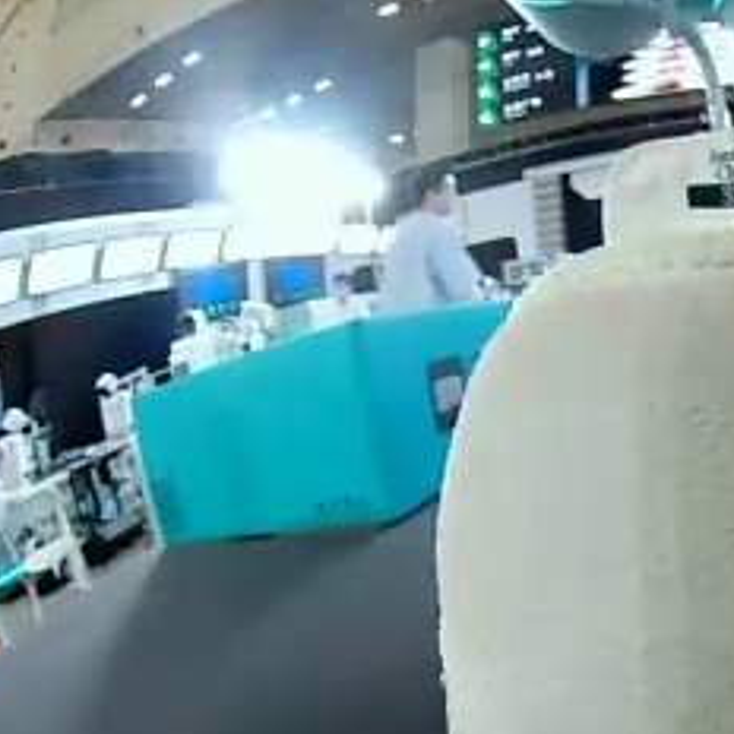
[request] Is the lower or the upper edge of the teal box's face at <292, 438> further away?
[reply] Lower
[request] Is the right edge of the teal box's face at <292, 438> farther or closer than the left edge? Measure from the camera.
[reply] Closer
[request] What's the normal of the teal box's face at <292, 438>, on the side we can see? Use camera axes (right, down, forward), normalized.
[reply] (-0.59, 0.16, -0.79)
